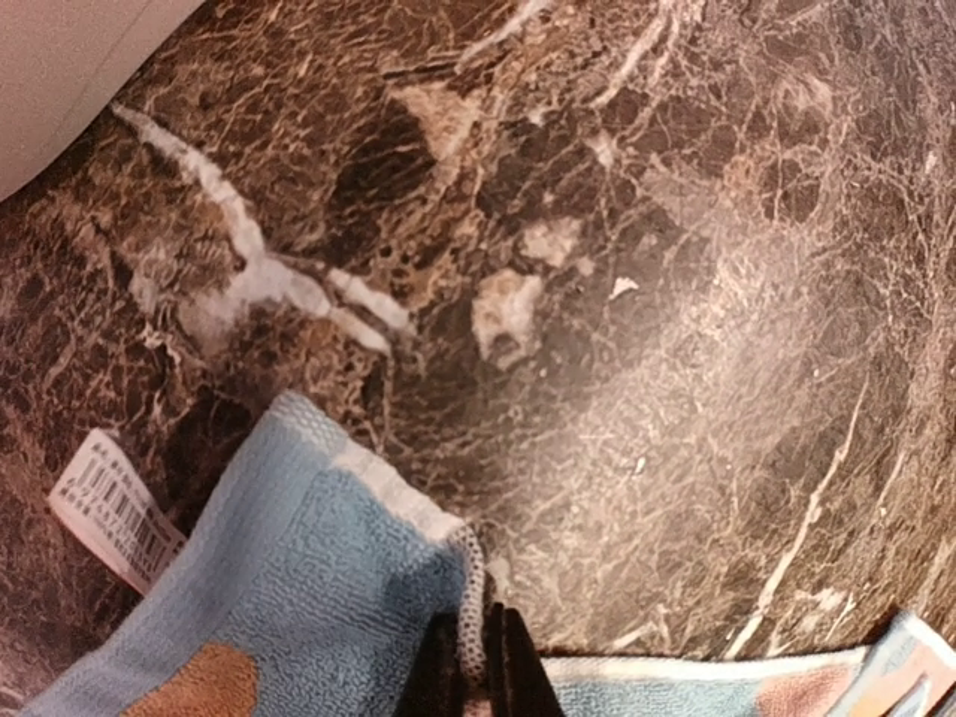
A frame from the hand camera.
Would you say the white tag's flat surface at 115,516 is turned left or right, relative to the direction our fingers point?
Right
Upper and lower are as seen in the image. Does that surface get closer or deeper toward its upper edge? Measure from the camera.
Closer
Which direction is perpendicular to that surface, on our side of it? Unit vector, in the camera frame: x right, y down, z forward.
[0.18, 0.17, -0.97]
